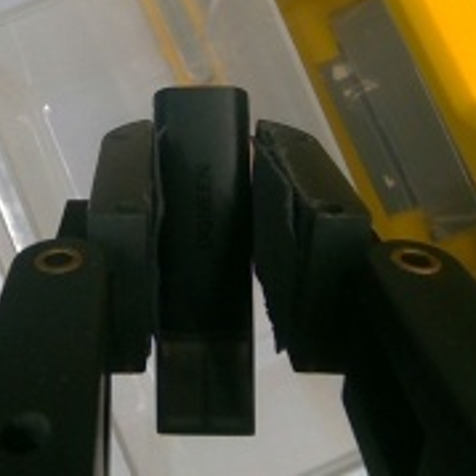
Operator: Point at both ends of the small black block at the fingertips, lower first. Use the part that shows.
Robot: (x=206, y=435) and (x=204, y=86)
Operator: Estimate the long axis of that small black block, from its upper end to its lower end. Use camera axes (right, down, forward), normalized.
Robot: x=0.01, y=1.00, z=-0.03
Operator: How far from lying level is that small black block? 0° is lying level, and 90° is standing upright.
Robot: 4°
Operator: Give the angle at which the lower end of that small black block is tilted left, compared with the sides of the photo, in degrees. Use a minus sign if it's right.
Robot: 0
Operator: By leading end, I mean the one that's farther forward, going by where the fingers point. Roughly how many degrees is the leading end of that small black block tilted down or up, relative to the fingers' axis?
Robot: 62° up
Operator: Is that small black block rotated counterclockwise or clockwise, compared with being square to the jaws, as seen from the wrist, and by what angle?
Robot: 0°
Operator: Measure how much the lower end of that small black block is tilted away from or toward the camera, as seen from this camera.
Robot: 0°
